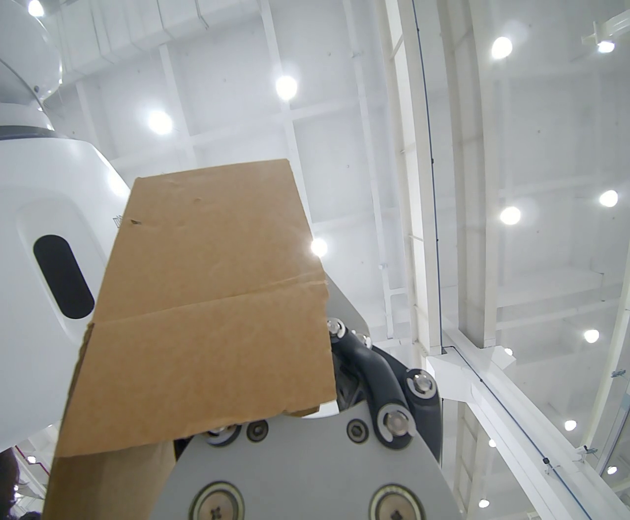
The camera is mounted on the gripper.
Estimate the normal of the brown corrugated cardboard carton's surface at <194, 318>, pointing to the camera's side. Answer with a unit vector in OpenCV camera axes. [0.07, -0.58, -0.81]
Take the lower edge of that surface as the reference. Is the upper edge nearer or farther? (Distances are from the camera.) farther
